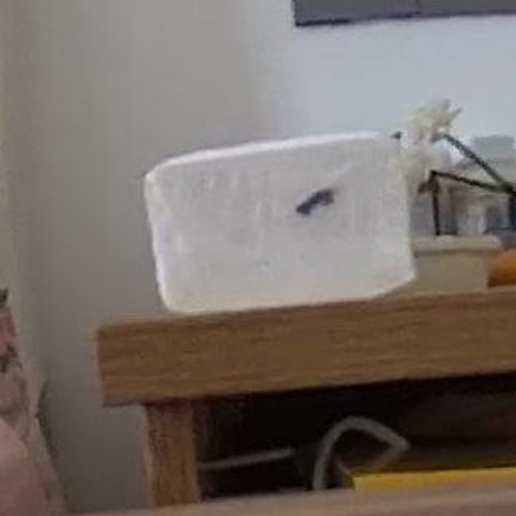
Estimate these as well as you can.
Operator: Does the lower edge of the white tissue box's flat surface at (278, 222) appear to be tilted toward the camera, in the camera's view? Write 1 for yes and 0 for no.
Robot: 1
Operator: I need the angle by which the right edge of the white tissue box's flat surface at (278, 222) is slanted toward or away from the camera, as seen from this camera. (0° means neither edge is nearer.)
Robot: 2° toward the camera
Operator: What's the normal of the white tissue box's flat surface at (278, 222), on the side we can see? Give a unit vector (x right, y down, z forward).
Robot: x=-0.06, y=-0.12, z=-0.99
